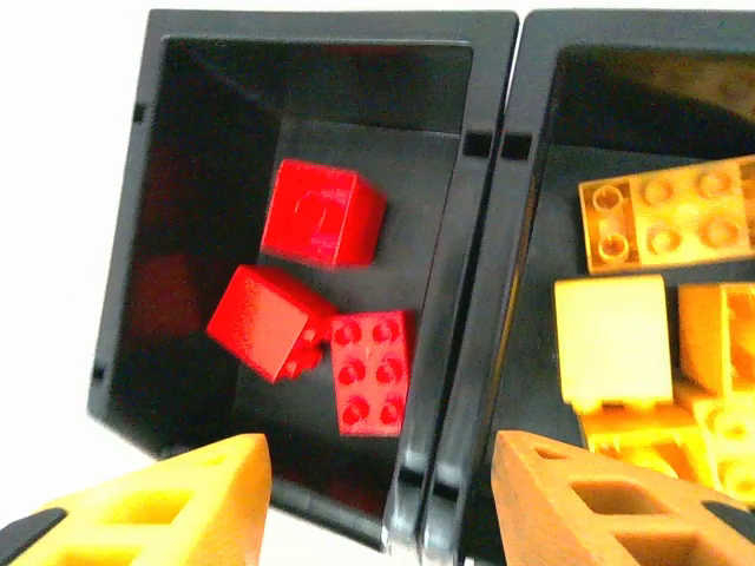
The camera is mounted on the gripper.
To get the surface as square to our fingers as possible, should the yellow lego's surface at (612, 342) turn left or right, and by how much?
turn it 19 degrees right
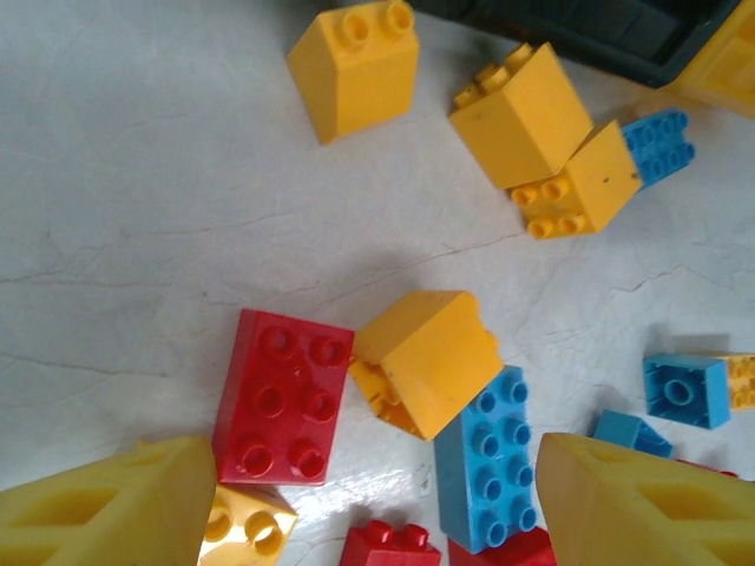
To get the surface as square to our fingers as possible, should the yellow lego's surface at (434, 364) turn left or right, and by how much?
turn it 31 degrees left
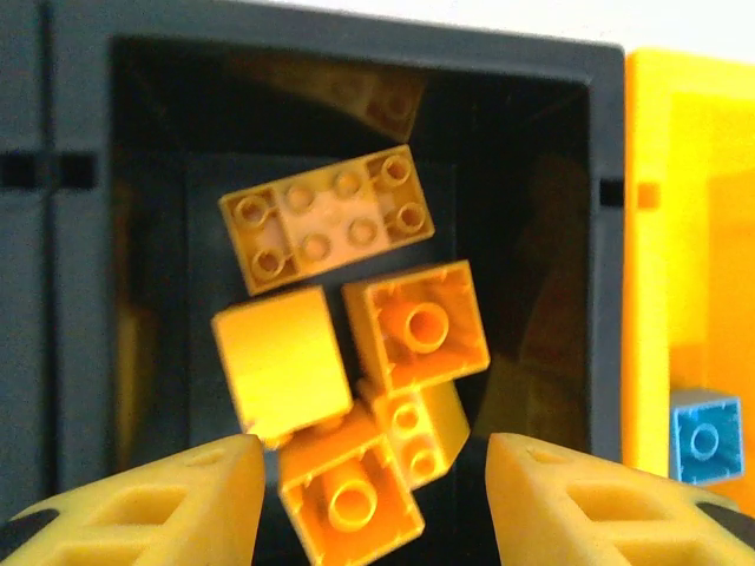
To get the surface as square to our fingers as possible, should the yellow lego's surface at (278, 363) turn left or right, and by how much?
turn it 14 degrees left
